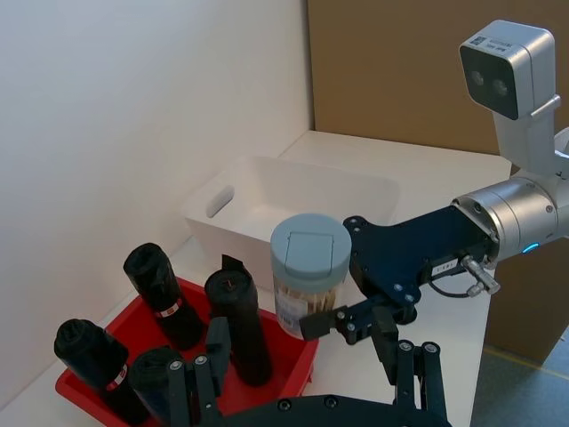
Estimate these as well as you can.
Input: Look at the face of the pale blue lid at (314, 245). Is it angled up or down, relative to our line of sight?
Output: up
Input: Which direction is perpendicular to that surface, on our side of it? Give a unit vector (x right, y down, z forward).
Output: x=-0.05, y=-0.72, z=-0.69
